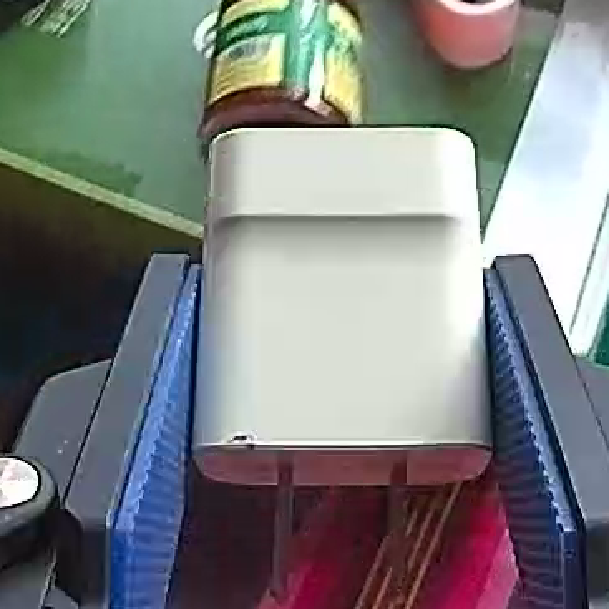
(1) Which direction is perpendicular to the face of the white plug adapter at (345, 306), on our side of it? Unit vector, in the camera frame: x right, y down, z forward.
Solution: x=-0.02, y=-0.33, z=-0.94
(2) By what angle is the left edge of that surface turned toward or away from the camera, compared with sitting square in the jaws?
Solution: 0°
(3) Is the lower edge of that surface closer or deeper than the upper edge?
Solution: closer
